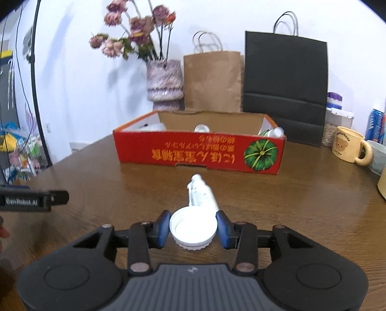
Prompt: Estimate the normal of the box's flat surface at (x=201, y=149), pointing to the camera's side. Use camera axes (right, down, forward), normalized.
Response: [-0.22, 0.45, -0.86]

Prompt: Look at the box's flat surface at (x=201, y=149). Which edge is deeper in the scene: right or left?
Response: left

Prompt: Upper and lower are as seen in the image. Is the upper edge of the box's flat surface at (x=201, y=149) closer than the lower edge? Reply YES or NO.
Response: YES

